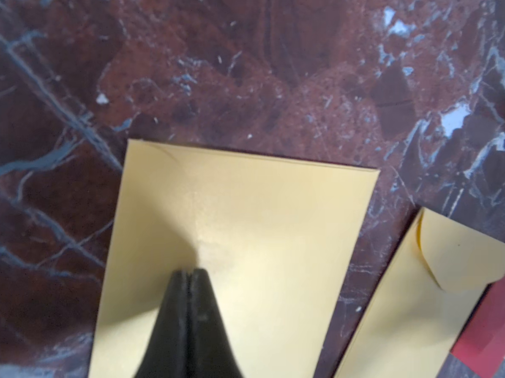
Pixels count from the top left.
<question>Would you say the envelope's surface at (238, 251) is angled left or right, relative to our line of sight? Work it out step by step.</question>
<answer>Normal (right, down, forward): [0.54, 0.42, -0.73]
Result: right</answer>
